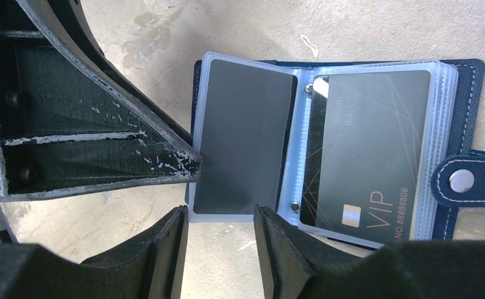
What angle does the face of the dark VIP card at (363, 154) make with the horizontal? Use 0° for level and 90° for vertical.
6°
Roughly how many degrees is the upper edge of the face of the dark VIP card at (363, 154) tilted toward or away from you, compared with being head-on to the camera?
1° toward me
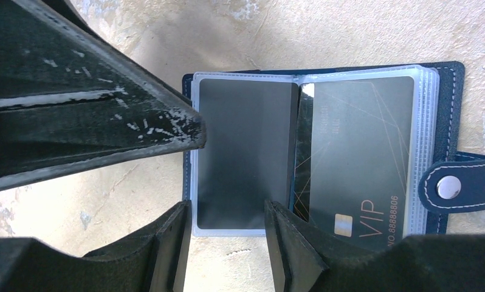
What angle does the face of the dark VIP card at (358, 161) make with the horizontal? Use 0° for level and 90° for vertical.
3°
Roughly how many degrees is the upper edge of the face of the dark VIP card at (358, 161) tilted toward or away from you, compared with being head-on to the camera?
5° toward me
